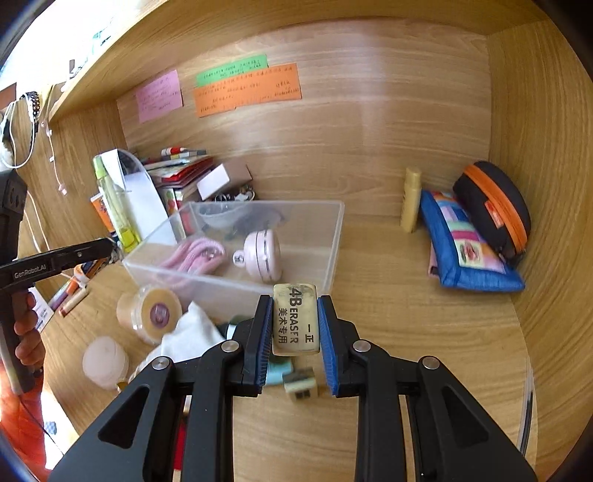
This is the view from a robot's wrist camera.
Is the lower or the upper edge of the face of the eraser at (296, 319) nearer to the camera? The lower edge.
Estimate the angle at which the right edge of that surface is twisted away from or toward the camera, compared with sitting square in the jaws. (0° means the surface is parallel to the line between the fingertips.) 1° toward the camera.
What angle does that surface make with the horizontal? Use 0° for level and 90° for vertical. 17°.
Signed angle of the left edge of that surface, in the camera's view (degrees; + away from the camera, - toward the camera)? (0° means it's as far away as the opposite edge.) 0
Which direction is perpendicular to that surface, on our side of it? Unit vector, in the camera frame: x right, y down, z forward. (0.00, -0.63, -0.77)
